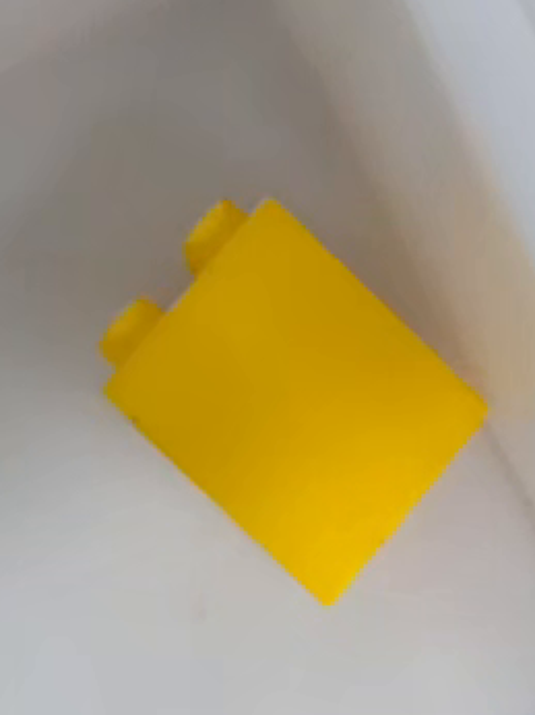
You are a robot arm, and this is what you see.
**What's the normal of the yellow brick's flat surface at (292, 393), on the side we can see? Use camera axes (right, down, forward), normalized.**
(-0.01, -0.02, -1.00)

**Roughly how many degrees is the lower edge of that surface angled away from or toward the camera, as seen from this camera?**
0°

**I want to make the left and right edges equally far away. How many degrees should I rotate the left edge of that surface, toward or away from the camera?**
turn it away from the camera by 1°

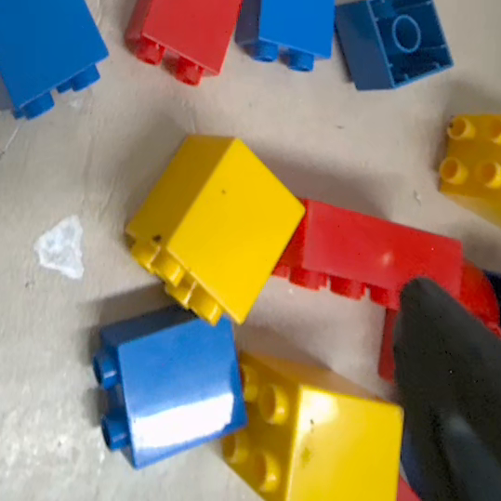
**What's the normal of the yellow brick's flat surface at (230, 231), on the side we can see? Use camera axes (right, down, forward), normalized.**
(0.53, 0.12, -0.84)

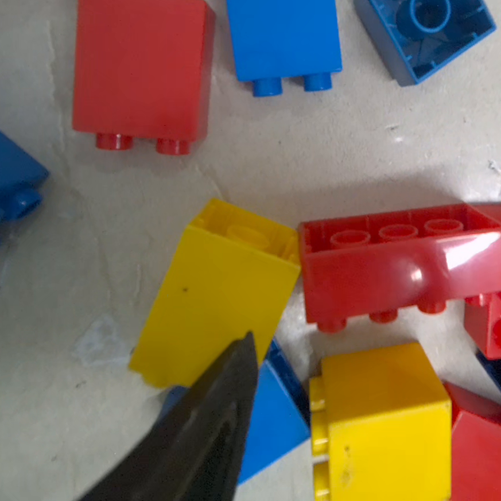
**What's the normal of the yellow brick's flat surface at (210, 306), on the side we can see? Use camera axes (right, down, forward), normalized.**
(-0.11, 0.32, -0.94)

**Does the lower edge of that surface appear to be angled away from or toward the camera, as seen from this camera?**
away from the camera

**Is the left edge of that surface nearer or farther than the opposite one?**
farther

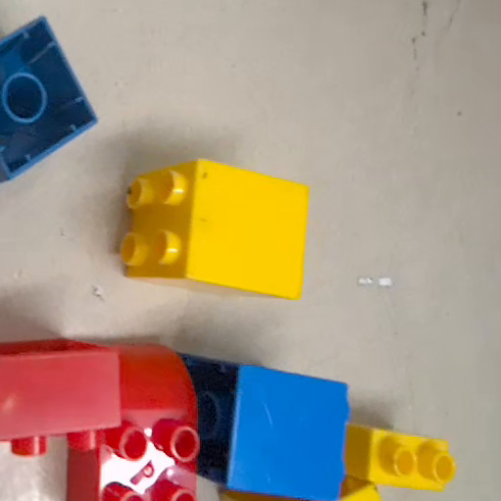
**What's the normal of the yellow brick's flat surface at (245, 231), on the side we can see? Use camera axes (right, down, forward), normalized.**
(0.64, -0.04, -0.77)

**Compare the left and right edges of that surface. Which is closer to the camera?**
the left edge

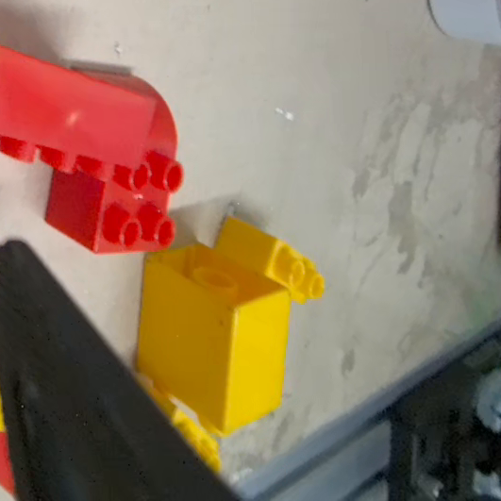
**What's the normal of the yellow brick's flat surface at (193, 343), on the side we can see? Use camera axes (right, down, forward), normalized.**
(-0.49, 0.19, -0.85)

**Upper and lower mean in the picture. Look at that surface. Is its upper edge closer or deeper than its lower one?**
closer

